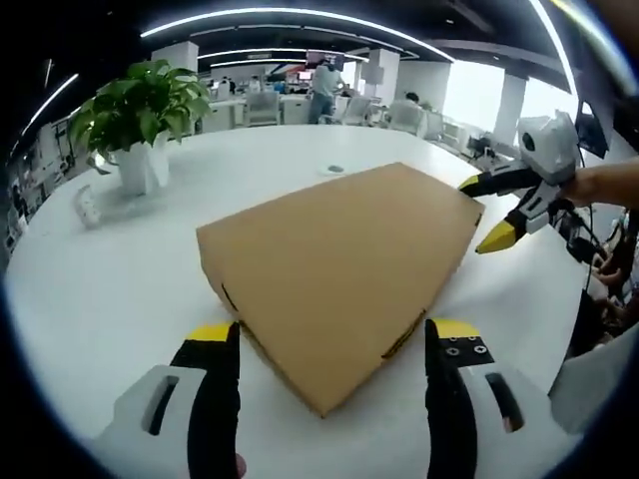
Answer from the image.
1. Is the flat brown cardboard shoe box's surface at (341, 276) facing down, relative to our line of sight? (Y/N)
N
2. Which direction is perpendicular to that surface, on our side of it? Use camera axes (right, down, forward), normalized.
(0.07, -0.74, -0.67)
